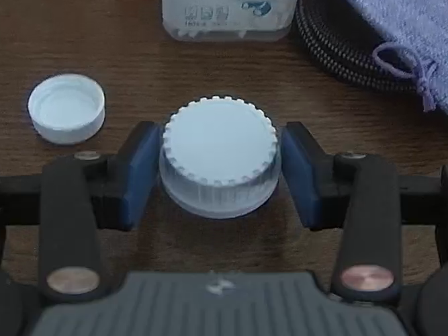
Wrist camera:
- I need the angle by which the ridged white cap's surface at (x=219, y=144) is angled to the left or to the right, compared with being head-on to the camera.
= To the right by 1°.
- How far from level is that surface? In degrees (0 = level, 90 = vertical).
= 4°.
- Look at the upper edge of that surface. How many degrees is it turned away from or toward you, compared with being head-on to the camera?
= Away from me by 38°.
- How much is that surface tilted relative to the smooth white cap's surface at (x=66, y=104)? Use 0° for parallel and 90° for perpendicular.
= 5°.
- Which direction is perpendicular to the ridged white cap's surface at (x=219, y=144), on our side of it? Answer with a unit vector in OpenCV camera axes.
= [0.02, -0.57, -0.82]
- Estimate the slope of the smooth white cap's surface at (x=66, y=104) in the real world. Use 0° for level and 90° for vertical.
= 1°.
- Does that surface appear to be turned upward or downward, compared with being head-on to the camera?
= Upward.
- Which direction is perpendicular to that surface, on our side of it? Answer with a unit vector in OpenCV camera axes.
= [0.10, -0.60, -0.79]
